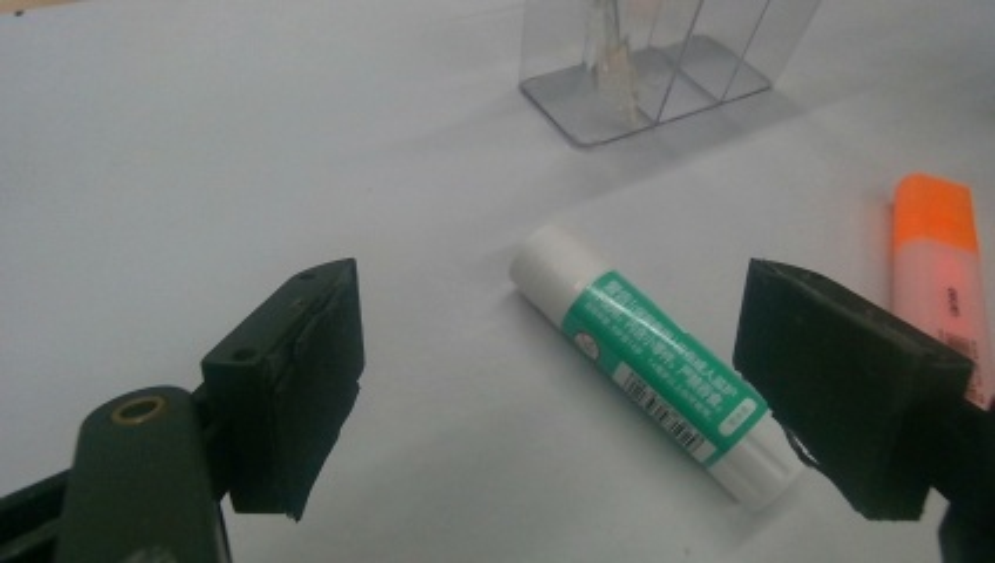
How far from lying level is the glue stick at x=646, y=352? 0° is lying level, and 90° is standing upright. 1°
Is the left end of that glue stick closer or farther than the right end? farther
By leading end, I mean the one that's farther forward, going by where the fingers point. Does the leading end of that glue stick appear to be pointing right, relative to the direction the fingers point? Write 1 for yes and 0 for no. 0
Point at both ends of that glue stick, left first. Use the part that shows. x=527, y=242 and x=788, y=485
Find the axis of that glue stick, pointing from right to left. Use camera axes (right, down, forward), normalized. x=-0.64, y=-0.65, z=0.42
